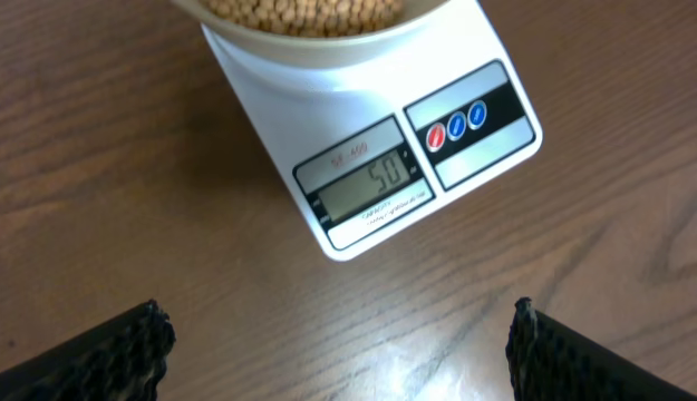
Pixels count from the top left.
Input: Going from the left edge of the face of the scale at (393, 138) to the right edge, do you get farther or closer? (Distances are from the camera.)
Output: farther
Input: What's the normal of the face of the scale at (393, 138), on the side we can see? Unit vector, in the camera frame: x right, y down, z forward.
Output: x=0.09, y=0.02, z=-1.00
